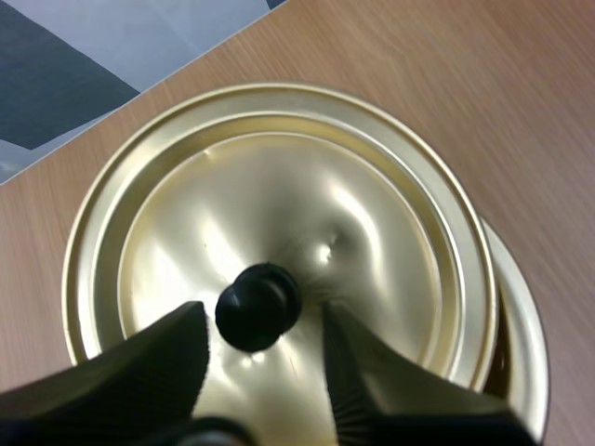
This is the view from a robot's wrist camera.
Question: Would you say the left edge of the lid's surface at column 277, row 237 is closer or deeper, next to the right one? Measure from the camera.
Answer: Deeper

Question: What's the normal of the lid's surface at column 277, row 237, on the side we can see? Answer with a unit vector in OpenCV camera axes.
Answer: x=-0.12, y=-0.03, z=-0.99

